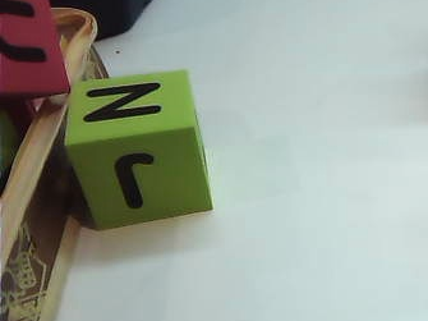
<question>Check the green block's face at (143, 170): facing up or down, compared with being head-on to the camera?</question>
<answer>down</answer>
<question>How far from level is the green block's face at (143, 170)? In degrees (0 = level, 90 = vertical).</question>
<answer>89°</answer>
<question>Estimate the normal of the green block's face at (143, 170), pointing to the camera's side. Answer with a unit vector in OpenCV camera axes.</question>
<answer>(0.11, 0.61, -0.78)</answer>
